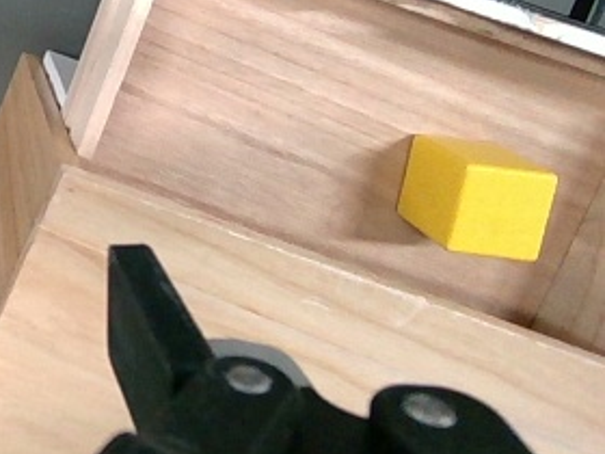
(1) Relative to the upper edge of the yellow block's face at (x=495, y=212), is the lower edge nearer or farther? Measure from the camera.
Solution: Farther
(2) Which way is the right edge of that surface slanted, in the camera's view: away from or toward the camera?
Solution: Away from the camera
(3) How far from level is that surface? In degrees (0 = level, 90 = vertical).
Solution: 4°
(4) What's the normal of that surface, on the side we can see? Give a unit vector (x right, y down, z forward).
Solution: x=0.34, y=0.39, z=-0.86
